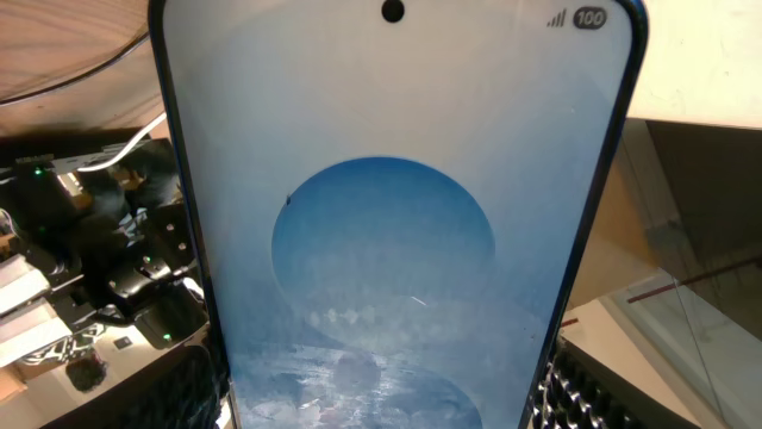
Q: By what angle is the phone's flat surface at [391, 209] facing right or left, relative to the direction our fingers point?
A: 2 deg left
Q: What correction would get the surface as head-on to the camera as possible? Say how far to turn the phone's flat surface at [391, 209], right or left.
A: turn it 1 deg right
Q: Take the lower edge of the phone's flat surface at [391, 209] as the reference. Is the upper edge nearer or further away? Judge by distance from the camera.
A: nearer
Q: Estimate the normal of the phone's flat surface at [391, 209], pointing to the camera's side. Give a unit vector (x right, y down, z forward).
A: x=-0.05, y=0.40, z=-0.91
